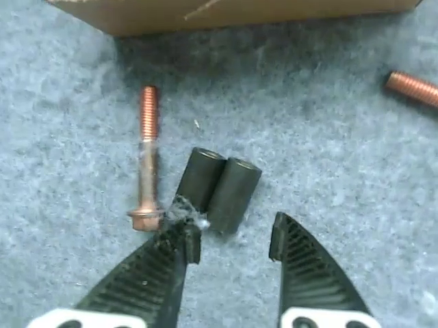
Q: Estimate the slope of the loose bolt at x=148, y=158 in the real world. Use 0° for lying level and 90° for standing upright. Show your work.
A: Ends: upper x=149, y=86; lower x=147, y=231
Axis, lower to upper (right, down, forward): [0.00, -1.00, 0.04]
Up: [-0.25, 0.04, -0.97]
Result: 5°
